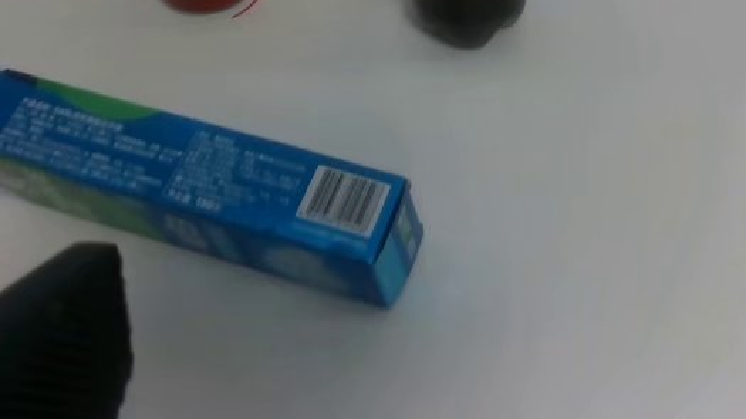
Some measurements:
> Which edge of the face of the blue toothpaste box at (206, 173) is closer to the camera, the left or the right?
The right edge
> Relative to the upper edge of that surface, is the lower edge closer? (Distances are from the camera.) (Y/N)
Y
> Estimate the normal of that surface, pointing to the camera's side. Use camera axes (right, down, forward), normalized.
(-0.15, -0.39, -0.91)
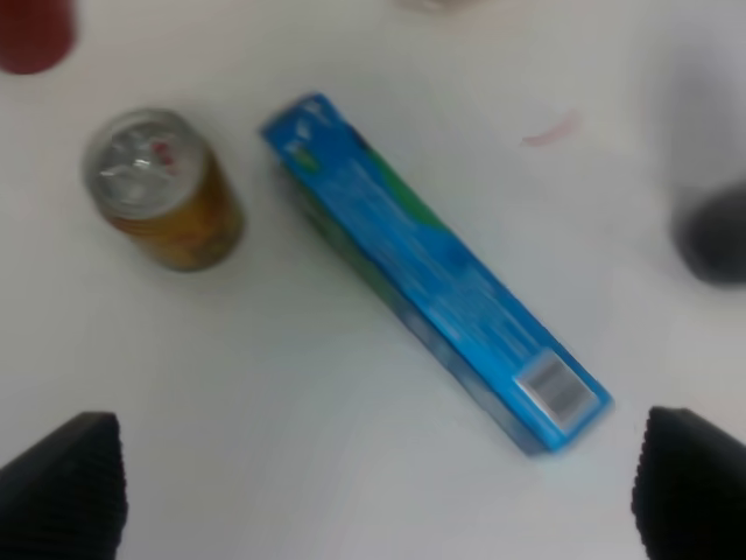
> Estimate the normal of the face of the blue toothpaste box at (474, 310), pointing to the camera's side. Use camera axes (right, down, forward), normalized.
(0.00, -0.29, -0.96)
